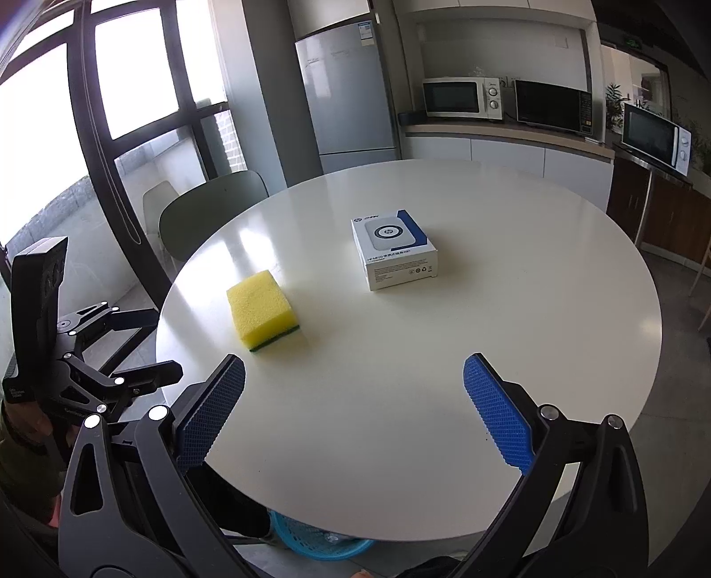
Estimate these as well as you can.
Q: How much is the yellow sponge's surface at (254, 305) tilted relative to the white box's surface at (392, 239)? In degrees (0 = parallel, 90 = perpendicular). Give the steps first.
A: Normal (right, down, forward): [-0.20, -0.74, -0.65]
Other normal: [-0.16, -0.77, -0.62]
Result: 3 deg
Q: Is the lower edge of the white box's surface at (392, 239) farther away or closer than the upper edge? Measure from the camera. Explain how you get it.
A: Normal (right, down, forward): [-0.16, -0.77, -0.62]
Result: Closer
